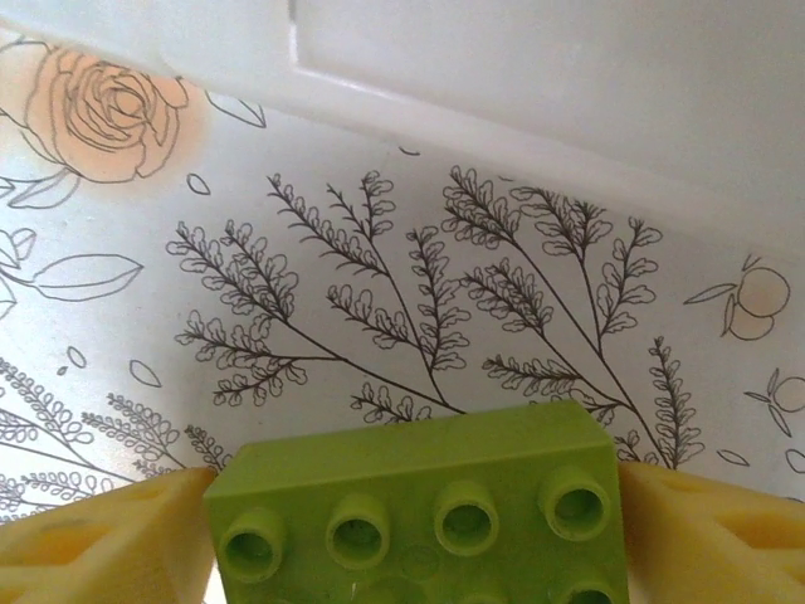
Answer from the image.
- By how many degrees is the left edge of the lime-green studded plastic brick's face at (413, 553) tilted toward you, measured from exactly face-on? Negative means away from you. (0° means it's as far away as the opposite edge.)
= -1
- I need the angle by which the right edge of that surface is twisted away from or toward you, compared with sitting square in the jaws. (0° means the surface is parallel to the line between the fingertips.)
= toward by 2 degrees
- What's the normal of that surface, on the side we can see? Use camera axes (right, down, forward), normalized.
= (-0.04, 0.05, -1.00)
